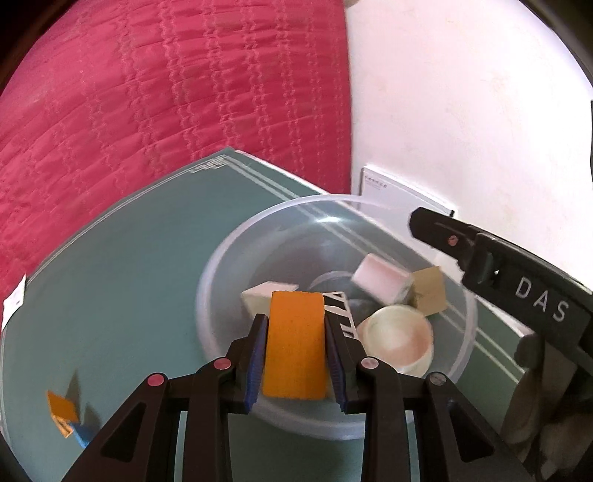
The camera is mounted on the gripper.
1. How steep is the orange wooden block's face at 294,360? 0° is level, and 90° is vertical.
29°
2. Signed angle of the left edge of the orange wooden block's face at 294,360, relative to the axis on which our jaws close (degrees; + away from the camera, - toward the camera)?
4
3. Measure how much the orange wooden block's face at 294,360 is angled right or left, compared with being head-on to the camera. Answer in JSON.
{"direction": "left", "degrees": 5}
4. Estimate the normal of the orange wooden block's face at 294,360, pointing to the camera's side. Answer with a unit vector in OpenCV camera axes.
(-0.07, -0.31, -0.95)
